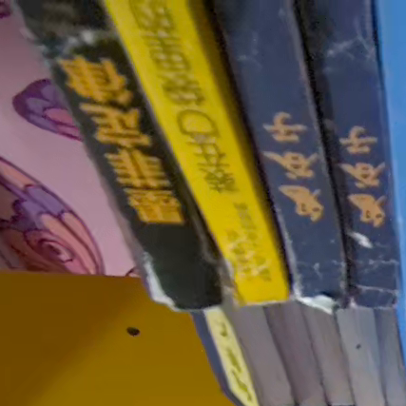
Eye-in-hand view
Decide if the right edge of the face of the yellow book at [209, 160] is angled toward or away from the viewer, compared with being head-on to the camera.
Toward.
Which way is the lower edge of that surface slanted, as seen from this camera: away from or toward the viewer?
Away.
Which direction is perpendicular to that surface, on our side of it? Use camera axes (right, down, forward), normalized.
[-0.10, 0.76, -0.64]
